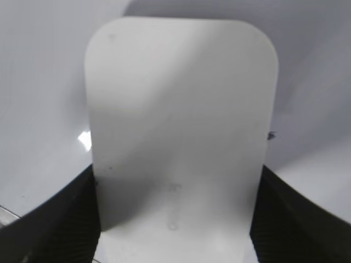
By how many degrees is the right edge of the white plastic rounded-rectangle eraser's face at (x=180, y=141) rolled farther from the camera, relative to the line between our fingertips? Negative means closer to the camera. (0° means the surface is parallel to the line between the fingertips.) -5
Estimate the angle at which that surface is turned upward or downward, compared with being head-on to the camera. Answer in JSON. {"direction": "down", "degrees": 25}
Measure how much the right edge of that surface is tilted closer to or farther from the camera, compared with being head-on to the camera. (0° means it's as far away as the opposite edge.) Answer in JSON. {"direction": "closer", "degrees": 3}
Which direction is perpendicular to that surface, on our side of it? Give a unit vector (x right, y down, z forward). (-0.06, 0.39, -0.92)
